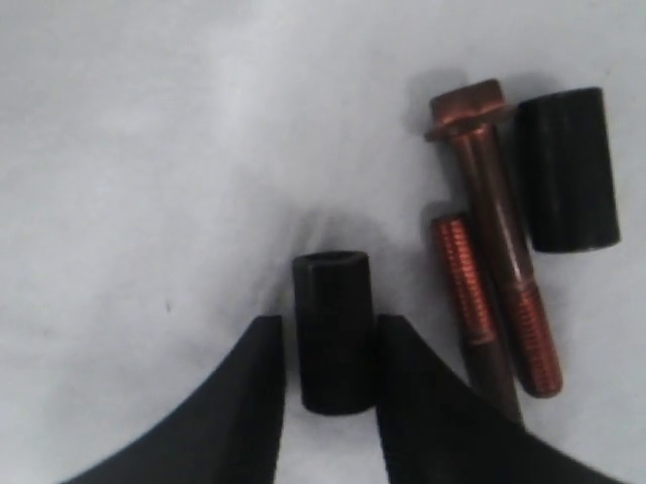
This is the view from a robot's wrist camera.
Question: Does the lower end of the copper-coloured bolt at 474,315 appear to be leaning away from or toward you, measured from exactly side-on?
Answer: Away from me

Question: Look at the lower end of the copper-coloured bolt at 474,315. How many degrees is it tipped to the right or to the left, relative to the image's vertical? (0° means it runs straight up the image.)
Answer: 16 degrees to the right

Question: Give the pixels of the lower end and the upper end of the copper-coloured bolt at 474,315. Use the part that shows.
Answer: 505,425 and 446,216

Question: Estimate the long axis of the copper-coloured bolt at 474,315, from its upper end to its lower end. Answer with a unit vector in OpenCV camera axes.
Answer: x=0.28, y=0.95, z=0.10

